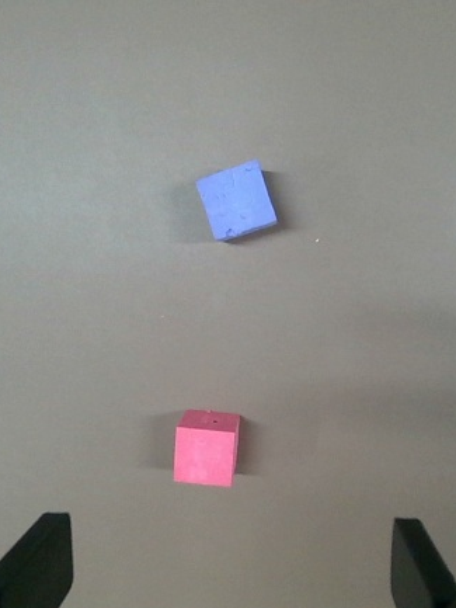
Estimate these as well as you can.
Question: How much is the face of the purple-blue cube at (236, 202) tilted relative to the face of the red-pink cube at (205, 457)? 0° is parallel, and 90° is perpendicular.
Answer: 2 deg

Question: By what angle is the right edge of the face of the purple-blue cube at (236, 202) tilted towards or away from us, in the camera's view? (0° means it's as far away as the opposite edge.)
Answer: towards us by 3 deg

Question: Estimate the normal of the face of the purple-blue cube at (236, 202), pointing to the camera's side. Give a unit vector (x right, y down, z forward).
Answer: [-0.07, 0.11, -0.99]

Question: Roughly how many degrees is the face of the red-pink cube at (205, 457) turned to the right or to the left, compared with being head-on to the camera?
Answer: to the left by 8 deg

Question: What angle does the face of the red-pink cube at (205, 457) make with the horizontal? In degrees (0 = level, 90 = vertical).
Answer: 1 deg

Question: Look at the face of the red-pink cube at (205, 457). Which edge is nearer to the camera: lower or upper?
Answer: the upper edge

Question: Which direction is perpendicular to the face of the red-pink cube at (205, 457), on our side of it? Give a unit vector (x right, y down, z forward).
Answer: [-0.10, 0.11, -0.99]

